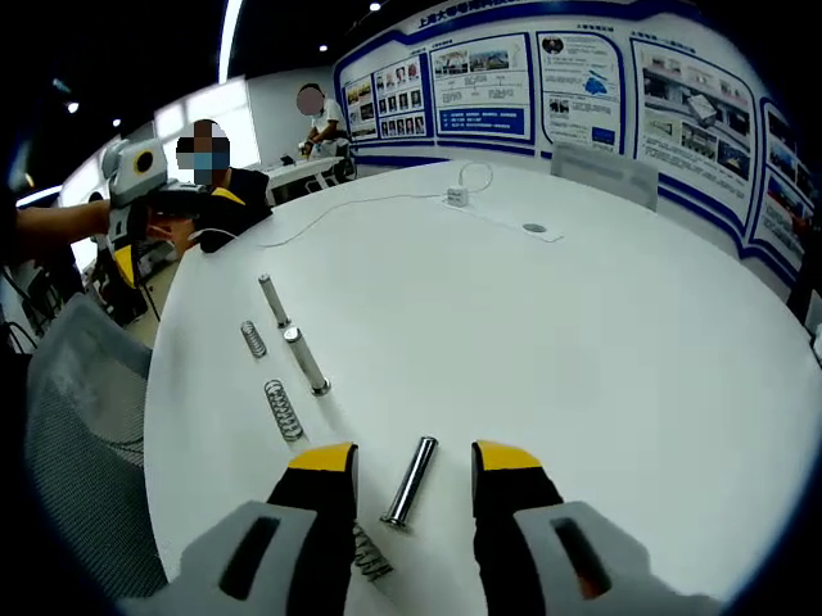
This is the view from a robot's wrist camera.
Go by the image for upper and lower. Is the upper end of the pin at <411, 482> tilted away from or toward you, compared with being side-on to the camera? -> Away from me.
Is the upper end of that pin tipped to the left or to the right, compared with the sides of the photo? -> To the right.
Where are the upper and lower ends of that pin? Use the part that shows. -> <430, 436> and <392, 526>
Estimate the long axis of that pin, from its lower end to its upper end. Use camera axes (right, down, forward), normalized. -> x=0.36, y=-0.54, z=0.76
